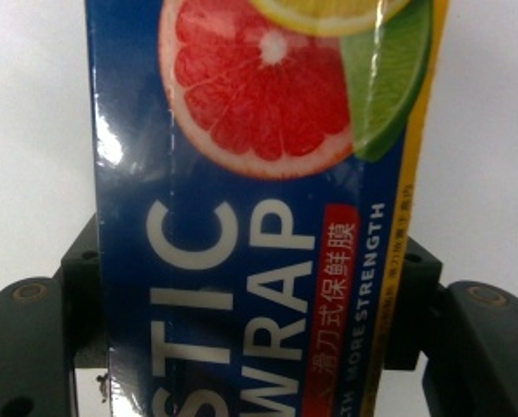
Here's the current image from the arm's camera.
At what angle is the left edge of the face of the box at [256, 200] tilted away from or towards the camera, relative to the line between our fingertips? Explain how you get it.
Normal (right, down, forward): [0.11, 0.27, -0.96]
Line between the fingertips: [0.98, 0.01, 0.18]
Result: 3° away.
